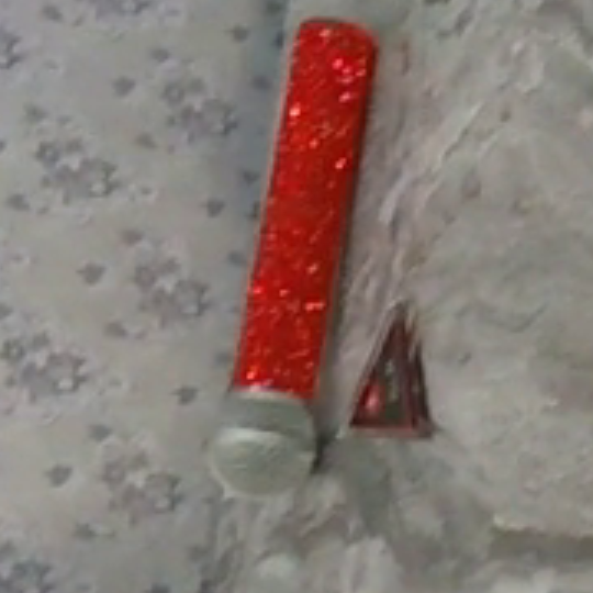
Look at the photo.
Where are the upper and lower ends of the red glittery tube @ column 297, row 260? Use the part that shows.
column 343, row 21 and column 252, row 494
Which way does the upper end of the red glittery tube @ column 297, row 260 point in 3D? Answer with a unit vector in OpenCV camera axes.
x=0.18, y=-0.95, z=0.27
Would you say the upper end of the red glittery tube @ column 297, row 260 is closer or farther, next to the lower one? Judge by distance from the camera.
Farther.
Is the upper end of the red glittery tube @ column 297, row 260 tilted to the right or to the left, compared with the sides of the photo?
Right.
